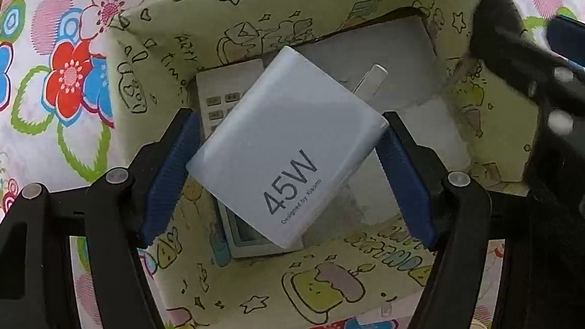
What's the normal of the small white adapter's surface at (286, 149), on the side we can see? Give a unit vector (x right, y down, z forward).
(-0.02, 0.07, -1.00)
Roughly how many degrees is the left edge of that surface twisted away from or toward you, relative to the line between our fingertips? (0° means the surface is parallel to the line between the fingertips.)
away by 3°
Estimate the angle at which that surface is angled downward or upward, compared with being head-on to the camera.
down by 1°
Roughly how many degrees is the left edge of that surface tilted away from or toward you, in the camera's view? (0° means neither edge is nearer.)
away by 2°
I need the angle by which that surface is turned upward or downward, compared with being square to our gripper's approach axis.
up by 36°
